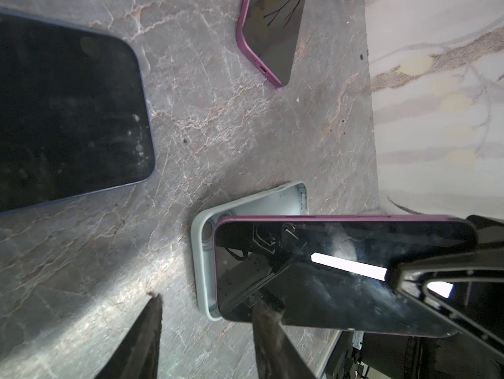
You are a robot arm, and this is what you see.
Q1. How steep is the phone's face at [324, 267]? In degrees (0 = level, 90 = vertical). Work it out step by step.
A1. Normal (right, down, forward): [0.07, 0.17, -0.98]
Up: [0.77, 0.02, -0.64]
Result: 47°.

